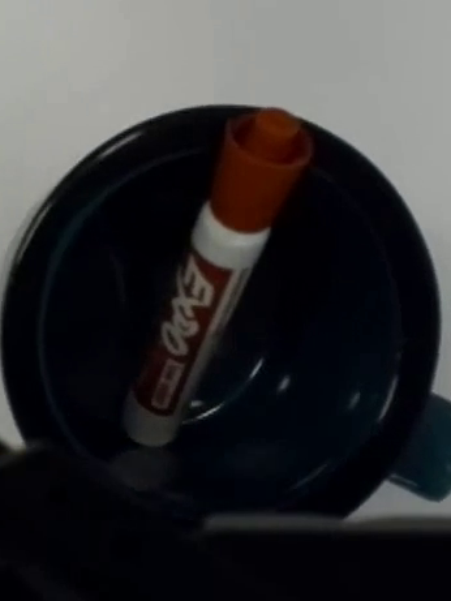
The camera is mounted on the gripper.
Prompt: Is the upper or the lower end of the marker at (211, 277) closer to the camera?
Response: The upper end

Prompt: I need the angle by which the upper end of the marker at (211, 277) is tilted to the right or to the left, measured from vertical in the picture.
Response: 22° to the right

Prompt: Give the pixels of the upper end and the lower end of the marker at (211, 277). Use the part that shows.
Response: (279, 109) and (143, 445)

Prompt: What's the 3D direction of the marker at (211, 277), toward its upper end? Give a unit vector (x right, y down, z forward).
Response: x=0.29, y=-0.66, z=-0.70

